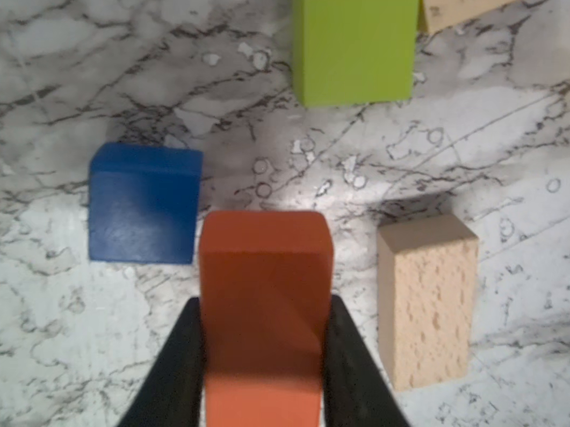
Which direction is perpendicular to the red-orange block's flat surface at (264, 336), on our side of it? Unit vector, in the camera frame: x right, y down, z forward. [0.05, 0.51, -0.86]
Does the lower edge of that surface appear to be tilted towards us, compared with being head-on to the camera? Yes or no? No
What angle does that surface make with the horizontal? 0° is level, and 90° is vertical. 8 degrees
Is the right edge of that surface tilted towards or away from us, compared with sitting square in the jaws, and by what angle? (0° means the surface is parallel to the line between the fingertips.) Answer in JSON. {"direction": "towards", "degrees": 2}
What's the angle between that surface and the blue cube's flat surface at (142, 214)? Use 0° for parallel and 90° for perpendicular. 8 degrees
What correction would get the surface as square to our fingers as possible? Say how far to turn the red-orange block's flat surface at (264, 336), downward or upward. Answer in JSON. {"turn": "down", "degrees": 10}
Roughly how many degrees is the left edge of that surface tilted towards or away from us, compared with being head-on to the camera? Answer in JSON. {"direction": "none", "degrees": 0}
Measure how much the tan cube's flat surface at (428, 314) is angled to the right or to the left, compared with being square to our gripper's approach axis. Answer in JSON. {"direction": "right", "degrees": 6}
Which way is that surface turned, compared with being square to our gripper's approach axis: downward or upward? Up
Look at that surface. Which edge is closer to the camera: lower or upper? Upper
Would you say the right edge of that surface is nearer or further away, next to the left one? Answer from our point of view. Further away
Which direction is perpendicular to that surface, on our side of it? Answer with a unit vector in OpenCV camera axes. [0.19, 0.52, -0.83]
